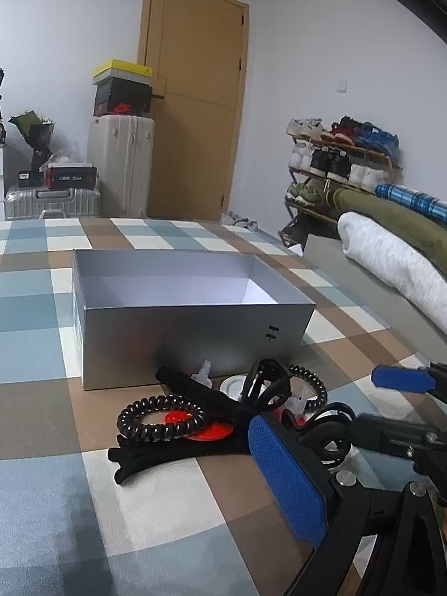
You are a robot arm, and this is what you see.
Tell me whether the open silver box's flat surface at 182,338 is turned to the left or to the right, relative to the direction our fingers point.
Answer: right
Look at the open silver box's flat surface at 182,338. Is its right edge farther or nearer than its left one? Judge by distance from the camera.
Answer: farther
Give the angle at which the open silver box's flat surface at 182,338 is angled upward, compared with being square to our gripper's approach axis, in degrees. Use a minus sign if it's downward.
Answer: -18
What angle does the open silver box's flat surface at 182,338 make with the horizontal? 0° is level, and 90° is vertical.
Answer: 87 deg
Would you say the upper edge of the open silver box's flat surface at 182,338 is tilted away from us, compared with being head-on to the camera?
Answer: no
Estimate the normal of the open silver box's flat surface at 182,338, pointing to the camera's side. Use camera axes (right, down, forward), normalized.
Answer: [0.45, 0.45, -0.77]
